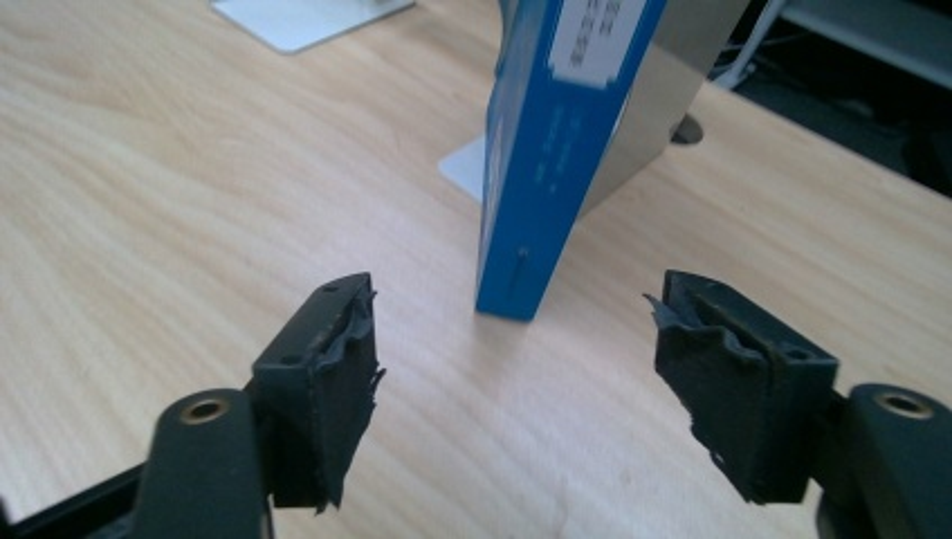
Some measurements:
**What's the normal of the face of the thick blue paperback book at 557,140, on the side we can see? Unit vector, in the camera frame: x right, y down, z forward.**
x=-0.15, y=0.74, z=-0.66

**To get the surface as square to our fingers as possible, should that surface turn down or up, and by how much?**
Turn it up by 31°.

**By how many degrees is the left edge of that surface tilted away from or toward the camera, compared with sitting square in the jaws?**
Away from the camera by 9°.

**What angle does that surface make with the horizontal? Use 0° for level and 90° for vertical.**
87°.

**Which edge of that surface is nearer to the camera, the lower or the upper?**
The upper edge.

